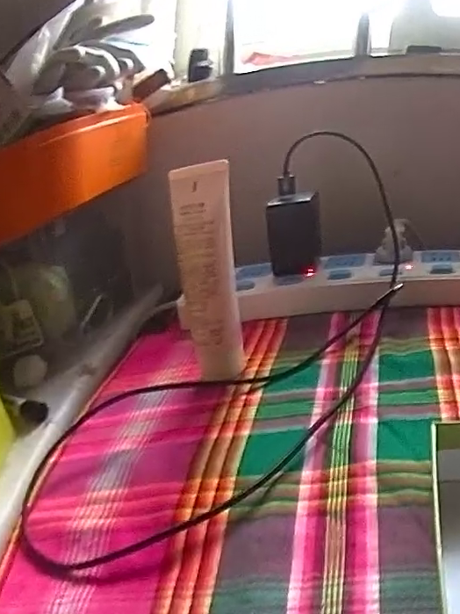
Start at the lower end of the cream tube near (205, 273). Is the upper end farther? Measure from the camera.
Nope.
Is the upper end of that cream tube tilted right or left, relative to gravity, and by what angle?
Right by 2°.
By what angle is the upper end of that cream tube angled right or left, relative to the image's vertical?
Left by 7°.
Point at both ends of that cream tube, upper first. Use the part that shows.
(197, 163) and (223, 382)
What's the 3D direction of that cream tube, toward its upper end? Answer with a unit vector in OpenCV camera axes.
(-0.18, -0.95, -0.26)
